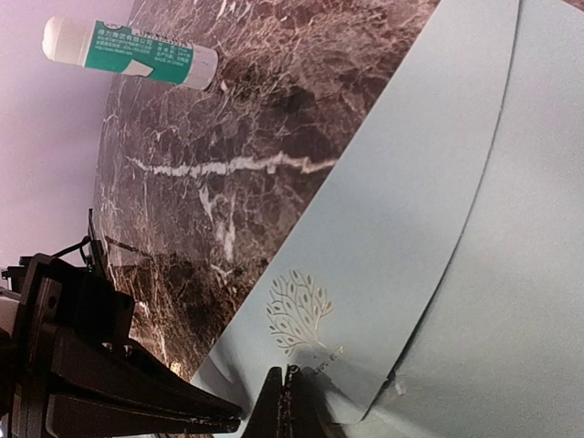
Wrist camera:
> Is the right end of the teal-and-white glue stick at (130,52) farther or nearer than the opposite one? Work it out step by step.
Ends: right (215,73); left (42,37)
Axis, left to right (right, down, forward): x=0.74, y=0.02, z=0.67
Result: Farther
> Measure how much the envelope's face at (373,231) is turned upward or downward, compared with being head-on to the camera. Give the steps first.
Normal (right, down, forward): x=-0.74, y=-0.03, z=-0.67
Result: 0°
